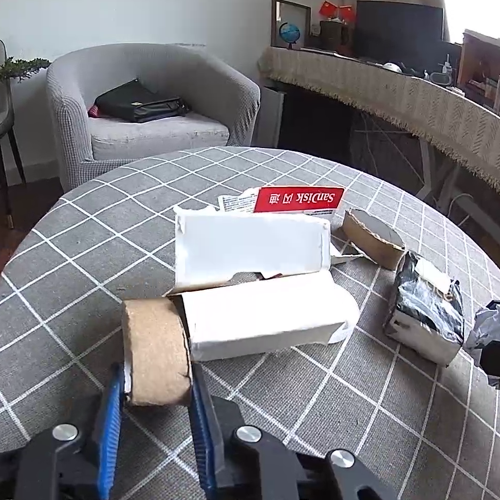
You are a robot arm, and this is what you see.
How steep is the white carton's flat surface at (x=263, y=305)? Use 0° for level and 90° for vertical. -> 21°
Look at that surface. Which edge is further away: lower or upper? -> The upper edge
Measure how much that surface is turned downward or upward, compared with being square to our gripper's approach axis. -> 40° upward
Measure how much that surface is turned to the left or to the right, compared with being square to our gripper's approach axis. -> 1° to the left
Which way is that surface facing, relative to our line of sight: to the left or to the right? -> To the right
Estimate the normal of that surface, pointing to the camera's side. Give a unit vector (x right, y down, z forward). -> x=0.26, y=-0.53, z=-0.81
